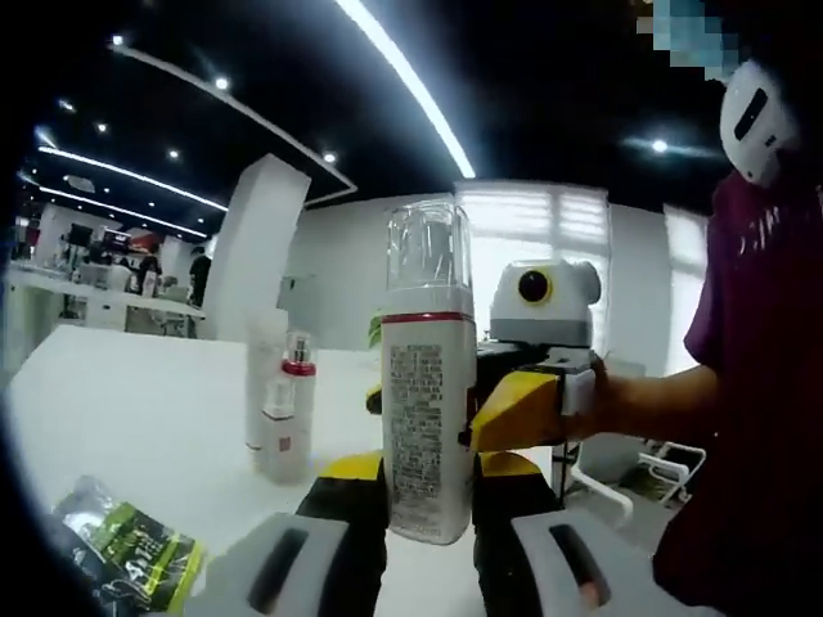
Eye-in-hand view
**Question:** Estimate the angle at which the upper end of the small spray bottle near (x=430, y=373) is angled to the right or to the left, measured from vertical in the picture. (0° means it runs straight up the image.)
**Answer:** 0°

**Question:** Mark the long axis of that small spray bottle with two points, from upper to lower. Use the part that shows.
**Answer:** (x=430, y=201) and (x=428, y=544)

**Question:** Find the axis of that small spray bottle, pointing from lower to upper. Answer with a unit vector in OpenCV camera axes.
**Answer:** (0.01, -0.99, 0.15)

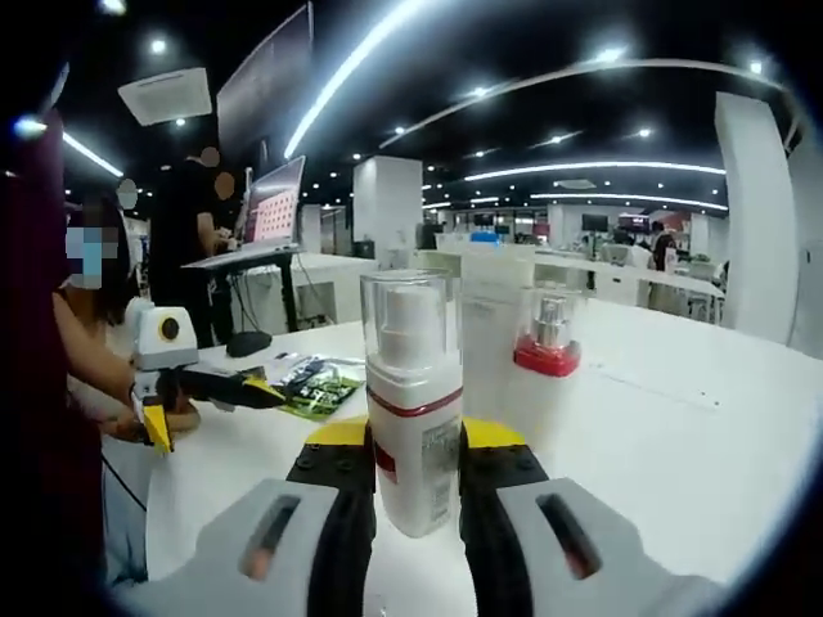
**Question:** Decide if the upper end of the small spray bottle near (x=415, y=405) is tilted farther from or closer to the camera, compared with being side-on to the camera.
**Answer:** closer

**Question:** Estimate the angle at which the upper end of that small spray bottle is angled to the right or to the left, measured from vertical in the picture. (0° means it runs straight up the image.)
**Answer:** 4° left

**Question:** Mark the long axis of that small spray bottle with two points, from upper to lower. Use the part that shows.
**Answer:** (x=408, y=270) and (x=424, y=536)

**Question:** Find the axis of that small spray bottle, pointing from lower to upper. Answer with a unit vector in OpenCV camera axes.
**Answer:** (-0.05, -0.99, -0.14)

